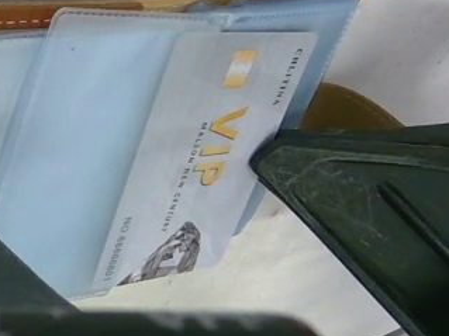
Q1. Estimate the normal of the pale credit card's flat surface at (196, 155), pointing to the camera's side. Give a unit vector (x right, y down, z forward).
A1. [0.67, 0.54, -0.51]

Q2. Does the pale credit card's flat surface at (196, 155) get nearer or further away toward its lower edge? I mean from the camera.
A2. Further away.

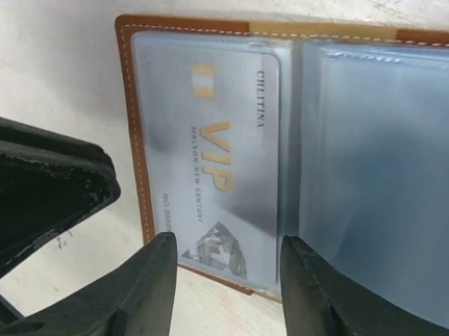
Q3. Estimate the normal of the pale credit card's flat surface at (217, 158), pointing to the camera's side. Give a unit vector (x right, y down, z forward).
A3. [-0.59, 0.33, -0.73]

